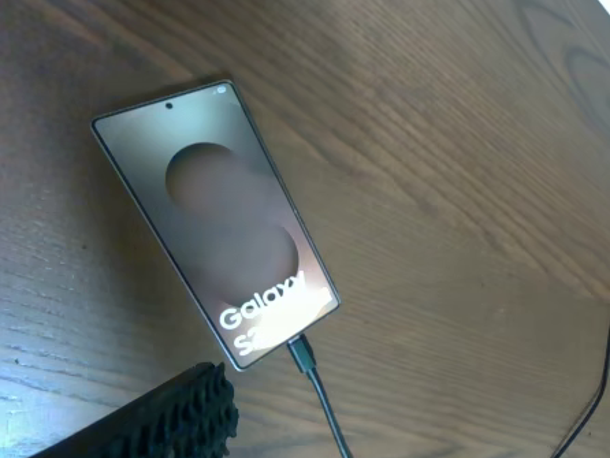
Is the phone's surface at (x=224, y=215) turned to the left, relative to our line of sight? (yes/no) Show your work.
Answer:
Normal (right, down, forward): (0.36, -0.02, -0.93)
Result: No.
